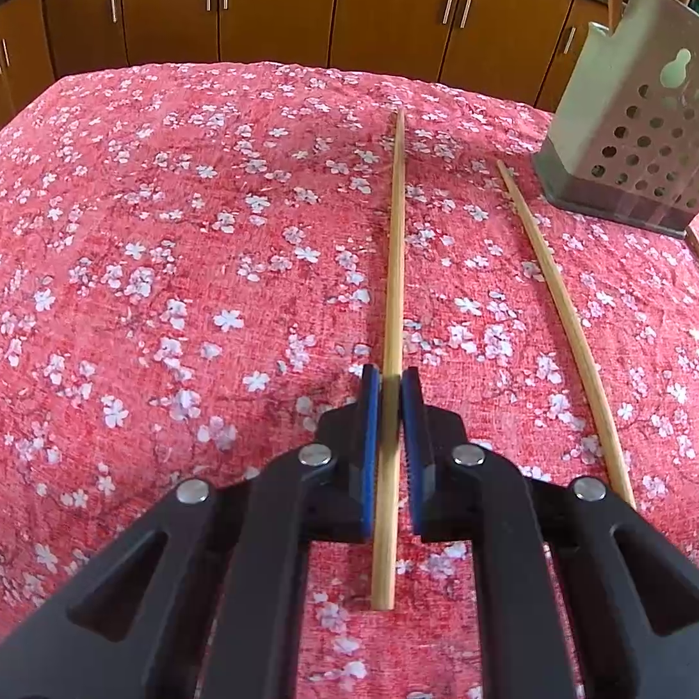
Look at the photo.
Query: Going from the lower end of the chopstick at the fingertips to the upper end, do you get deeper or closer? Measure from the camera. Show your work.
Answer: Ends: upper 400,107; lower 382,610
Axis, lower to upper (right, down, forward): [0.09, -0.87, 0.48]
Result: Deeper.
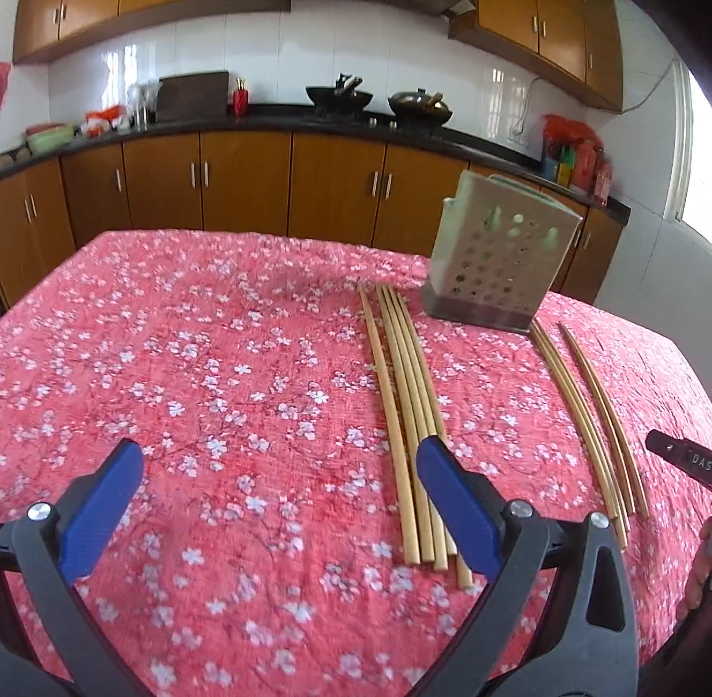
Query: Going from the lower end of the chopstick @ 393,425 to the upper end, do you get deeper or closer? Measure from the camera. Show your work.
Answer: Ends: upper 360,286; lower 413,565
Axis, lower to upper (right, down, forward): [-0.11, -0.65, 0.76]
Result: Deeper.
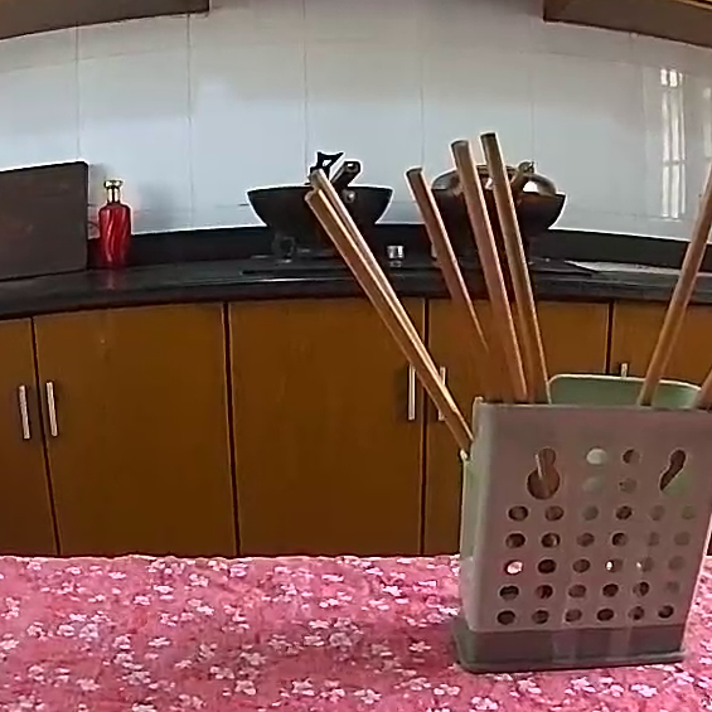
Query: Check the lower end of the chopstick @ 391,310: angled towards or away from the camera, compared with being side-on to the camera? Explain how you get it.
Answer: Ends: lower 470,447; upper 308,177
Axis, upper to lower (right, down, forward): [0.49, 0.77, 0.41]
Result: Away.
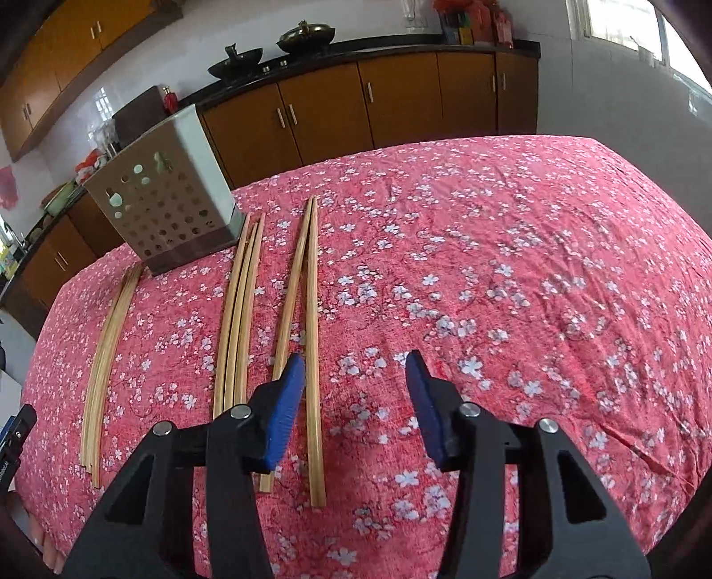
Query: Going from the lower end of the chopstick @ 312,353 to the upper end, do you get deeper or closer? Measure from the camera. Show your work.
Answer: Ends: upper 314,197; lower 319,506
Axis, lower to upper (right, down, forward): [-0.10, -0.75, 0.65]
Result: Deeper.
